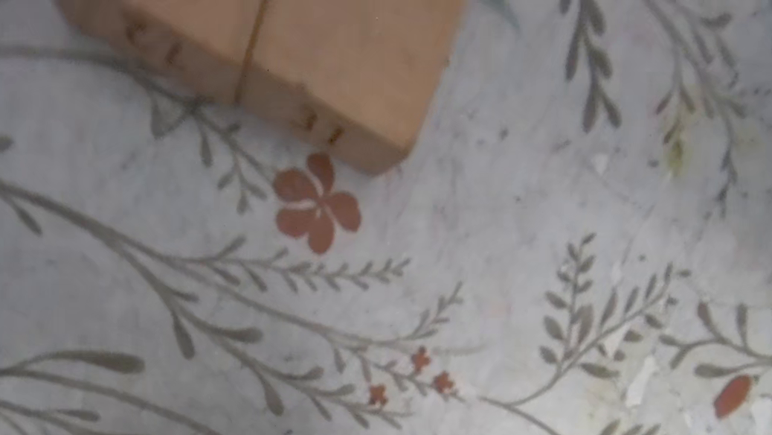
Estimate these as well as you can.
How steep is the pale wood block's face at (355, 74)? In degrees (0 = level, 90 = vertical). 1°
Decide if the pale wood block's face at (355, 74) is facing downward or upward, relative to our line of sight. up
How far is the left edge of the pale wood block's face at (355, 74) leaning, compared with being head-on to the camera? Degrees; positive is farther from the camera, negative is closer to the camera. -20
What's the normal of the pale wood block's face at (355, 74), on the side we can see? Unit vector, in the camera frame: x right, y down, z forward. [0.38, -0.11, -0.92]
